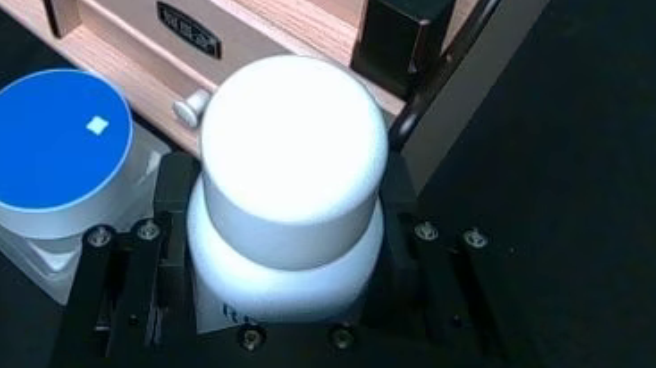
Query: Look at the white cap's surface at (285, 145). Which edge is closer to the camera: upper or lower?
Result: Lower
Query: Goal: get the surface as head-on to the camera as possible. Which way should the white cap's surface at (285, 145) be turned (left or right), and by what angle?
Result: Turn it 2° left
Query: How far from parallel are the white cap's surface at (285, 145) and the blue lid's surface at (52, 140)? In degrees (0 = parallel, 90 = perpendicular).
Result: 5°
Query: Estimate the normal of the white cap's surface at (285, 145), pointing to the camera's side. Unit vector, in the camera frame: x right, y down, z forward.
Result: (0.08, -0.41, -0.91)
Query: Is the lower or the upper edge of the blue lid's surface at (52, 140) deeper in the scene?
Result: Upper
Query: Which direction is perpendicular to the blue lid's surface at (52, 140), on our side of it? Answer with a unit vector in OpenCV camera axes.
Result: (0.07, -0.49, -0.87)
